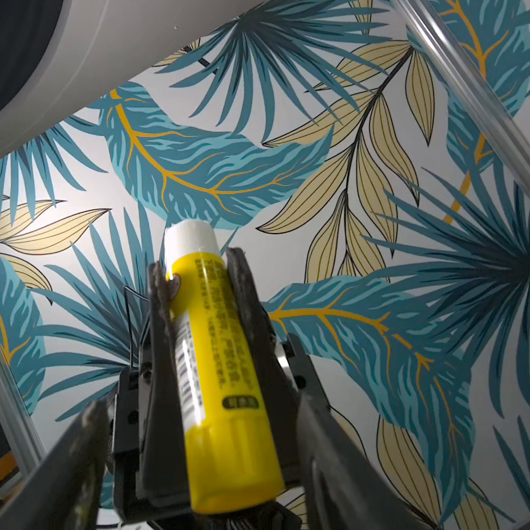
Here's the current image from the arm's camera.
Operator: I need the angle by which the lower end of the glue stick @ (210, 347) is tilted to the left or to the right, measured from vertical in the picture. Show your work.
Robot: Ends: lower (239, 509); upper (187, 219)
Result: 10 deg to the right
